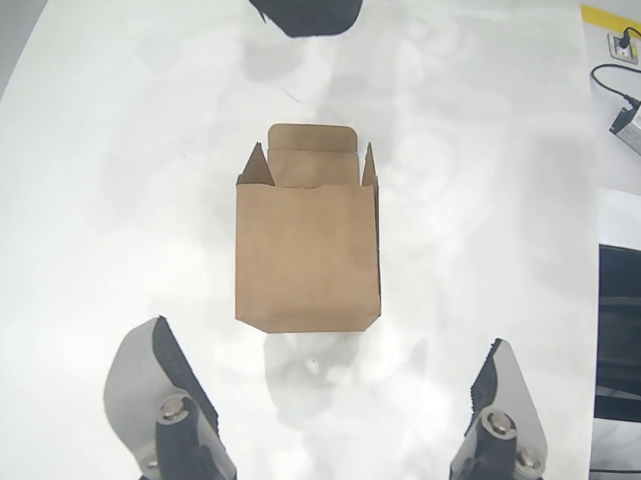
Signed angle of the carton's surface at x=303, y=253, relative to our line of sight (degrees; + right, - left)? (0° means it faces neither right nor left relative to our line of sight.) -4
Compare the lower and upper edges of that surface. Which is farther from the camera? Upper
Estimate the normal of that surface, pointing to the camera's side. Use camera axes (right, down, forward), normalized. [-0.01, -0.39, -0.92]
